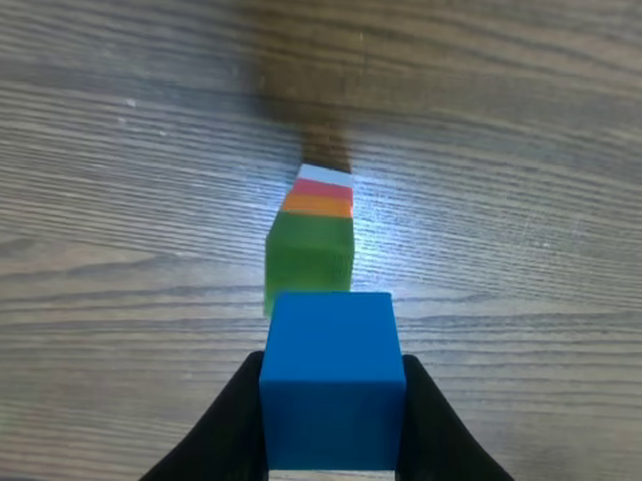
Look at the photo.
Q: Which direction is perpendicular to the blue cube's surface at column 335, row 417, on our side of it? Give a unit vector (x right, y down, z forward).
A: [-0.03, 0.28, -0.96]
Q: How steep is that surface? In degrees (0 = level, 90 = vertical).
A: 5 deg
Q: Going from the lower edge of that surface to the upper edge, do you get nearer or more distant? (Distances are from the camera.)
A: nearer
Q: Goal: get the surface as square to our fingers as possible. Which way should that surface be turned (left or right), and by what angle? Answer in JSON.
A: {"turn": "none", "degrees": 0}
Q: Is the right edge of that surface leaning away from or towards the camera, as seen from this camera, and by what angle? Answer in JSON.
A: {"direction": "none", "degrees": 0}
